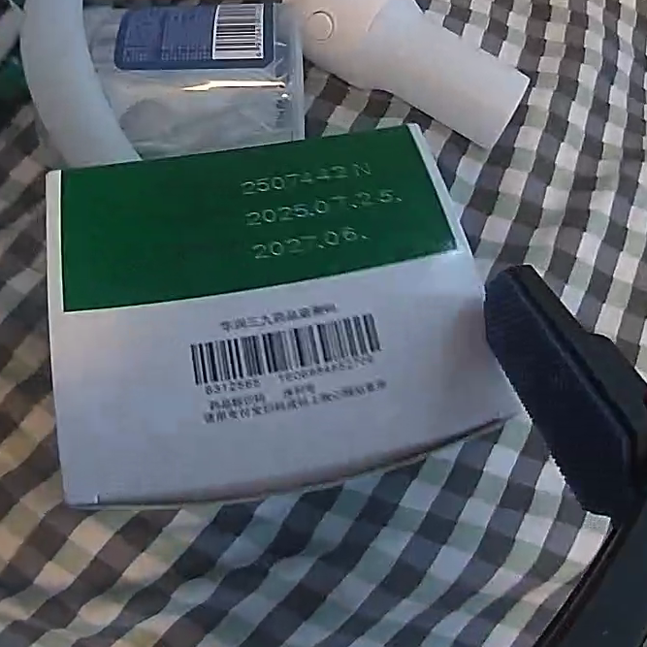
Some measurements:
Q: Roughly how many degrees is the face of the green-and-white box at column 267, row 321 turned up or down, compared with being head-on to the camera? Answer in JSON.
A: {"direction": "up", "degrees": 17}
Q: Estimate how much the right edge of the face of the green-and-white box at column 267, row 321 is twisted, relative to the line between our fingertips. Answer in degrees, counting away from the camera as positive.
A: -2
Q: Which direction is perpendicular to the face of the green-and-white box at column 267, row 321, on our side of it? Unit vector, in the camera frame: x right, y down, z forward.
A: (0.10, -0.29, -0.95)
